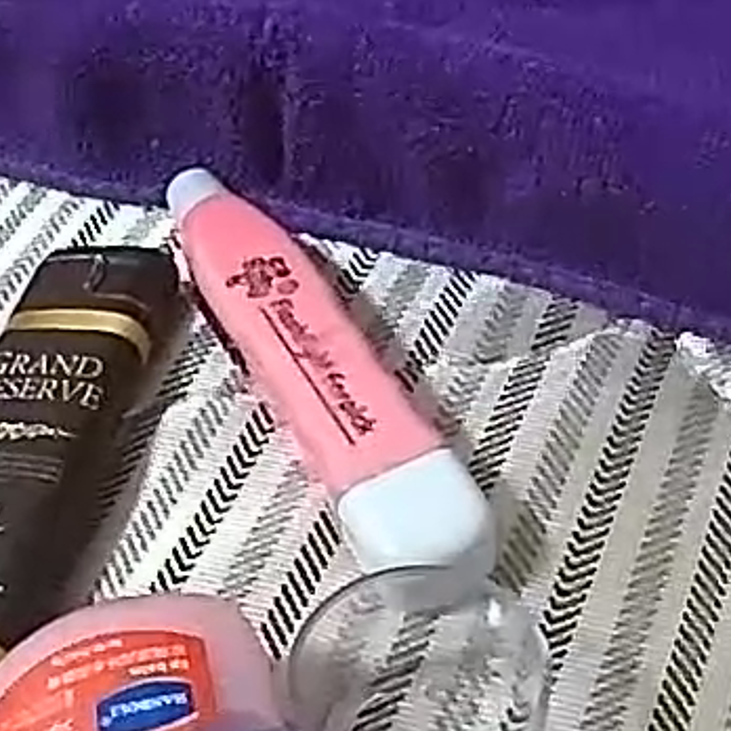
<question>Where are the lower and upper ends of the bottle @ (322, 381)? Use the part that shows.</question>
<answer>(462, 591) and (182, 173)</answer>
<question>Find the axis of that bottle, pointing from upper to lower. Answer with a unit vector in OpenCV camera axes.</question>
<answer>[0.43, 0.61, -0.67]</answer>
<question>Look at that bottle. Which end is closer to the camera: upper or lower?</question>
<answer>Lower</answer>
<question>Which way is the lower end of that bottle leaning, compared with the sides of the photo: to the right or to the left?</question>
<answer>Right</answer>
